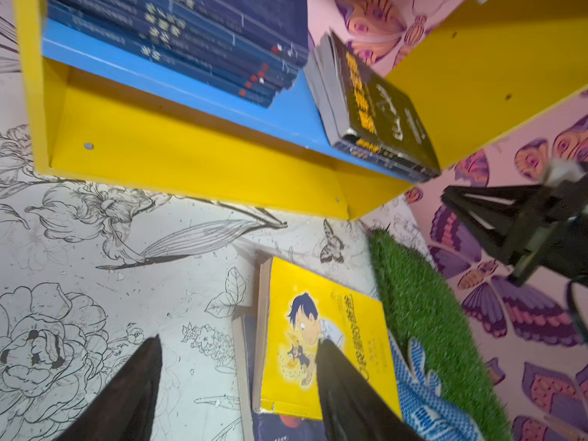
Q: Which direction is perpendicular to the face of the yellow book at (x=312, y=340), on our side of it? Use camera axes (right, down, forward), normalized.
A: (0.66, -0.36, -0.66)
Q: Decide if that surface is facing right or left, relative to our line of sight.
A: right
